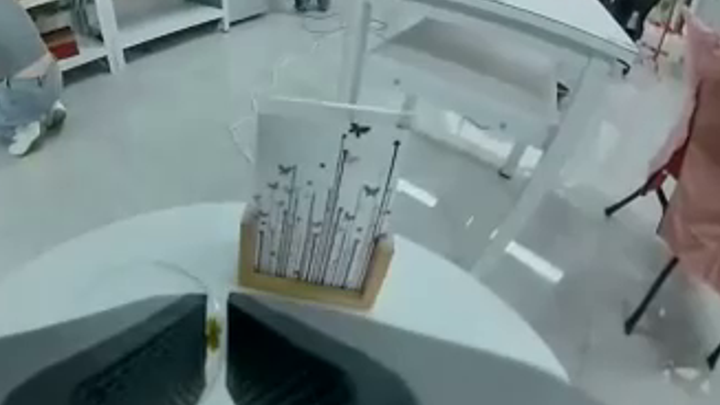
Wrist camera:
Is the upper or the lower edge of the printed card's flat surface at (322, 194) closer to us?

Upper.

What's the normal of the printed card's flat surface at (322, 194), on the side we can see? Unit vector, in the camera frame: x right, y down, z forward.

(0.04, 0.51, -0.86)

